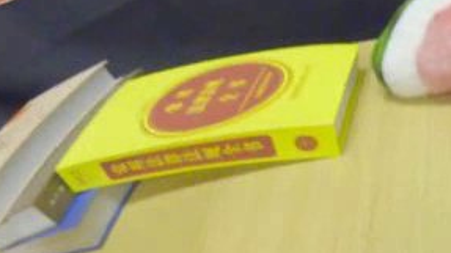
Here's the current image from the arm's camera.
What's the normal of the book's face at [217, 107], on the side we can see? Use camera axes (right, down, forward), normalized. (-0.30, -0.79, -0.54)
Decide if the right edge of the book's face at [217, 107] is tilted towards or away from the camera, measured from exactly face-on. Towards
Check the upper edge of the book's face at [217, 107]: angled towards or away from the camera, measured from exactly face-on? Away
